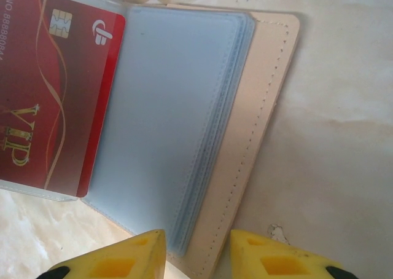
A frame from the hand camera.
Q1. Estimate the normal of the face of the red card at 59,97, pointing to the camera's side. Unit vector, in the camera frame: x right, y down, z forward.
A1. (0.13, 0.10, -0.99)

